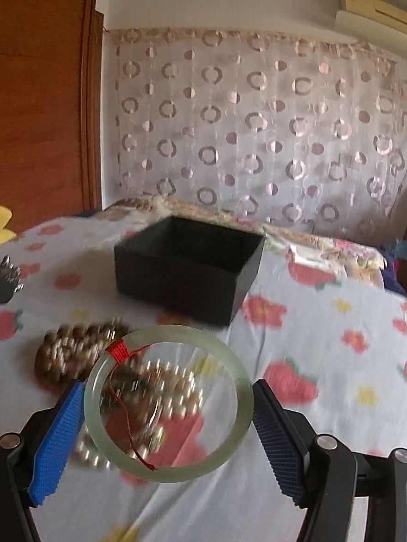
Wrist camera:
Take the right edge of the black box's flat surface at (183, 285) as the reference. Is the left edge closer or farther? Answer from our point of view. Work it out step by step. Normal (right, down, forward): x=-0.35, y=0.42, z=-0.84
Result: farther
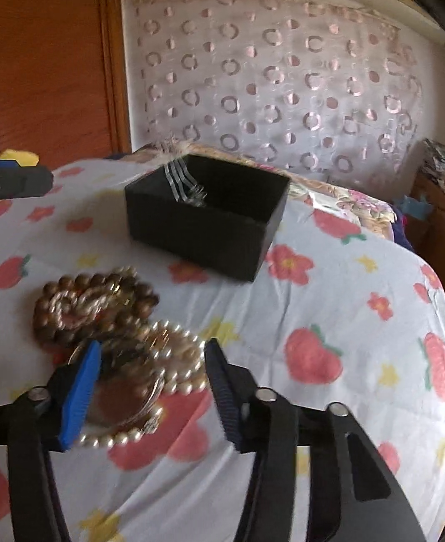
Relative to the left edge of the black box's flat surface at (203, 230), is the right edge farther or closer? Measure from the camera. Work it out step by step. Normal (right, down, forward): x=-0.39, y=0.58, z=-0.72
Result: closer
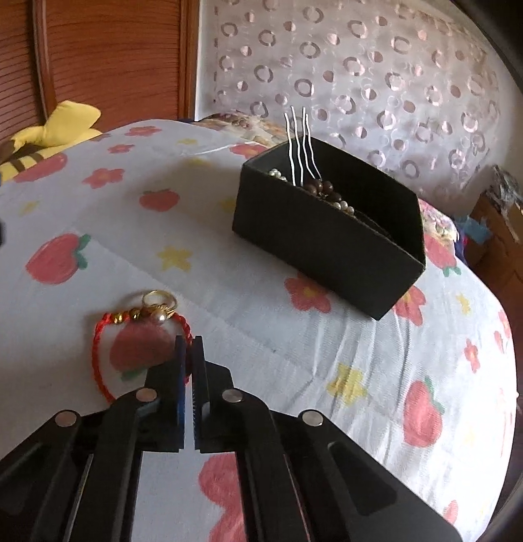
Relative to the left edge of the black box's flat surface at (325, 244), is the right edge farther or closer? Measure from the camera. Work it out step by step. Normal (right, down, forward): x=-0.49, y=0.57, z=-0.66
Result: closer
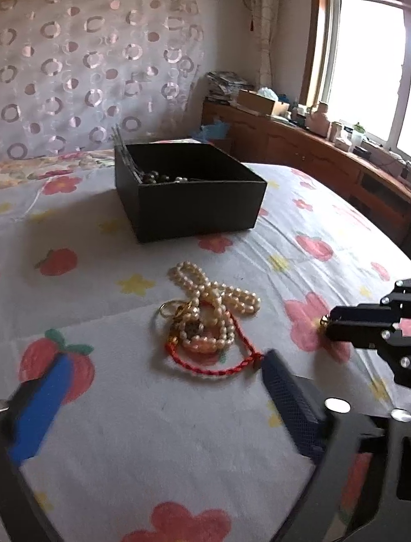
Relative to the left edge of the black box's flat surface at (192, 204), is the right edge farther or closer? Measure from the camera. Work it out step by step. Normal (right, down, forward): x=0.41, y=0.68, z=-0.61
Result: farther
